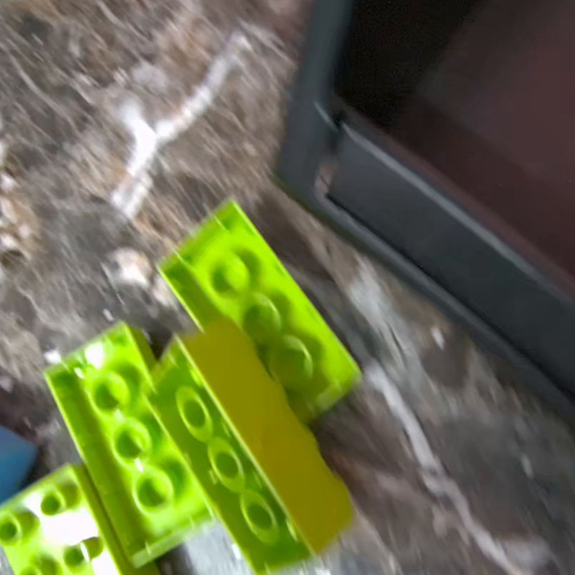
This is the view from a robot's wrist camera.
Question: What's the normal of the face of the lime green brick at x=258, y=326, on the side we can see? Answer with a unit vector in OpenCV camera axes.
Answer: x=-0.15, y=-0.31, z=-0.94

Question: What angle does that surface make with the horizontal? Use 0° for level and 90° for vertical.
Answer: 7 degrees

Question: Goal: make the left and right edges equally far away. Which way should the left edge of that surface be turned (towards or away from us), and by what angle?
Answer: turn it towards us by 12 degrees

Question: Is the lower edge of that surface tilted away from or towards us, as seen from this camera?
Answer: towards us

